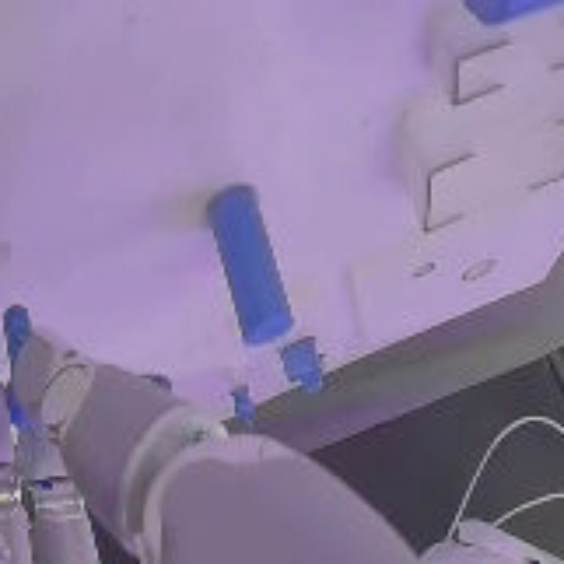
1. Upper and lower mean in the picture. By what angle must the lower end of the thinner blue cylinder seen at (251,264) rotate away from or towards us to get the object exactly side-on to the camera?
Turn it away from us by 33°
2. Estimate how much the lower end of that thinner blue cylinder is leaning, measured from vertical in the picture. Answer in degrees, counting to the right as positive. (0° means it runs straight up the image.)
18
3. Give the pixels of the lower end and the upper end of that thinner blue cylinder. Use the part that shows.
(275,340) and (225,189)
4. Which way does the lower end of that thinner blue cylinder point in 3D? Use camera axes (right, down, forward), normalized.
x=0.33, y=0.81, z=-0.49
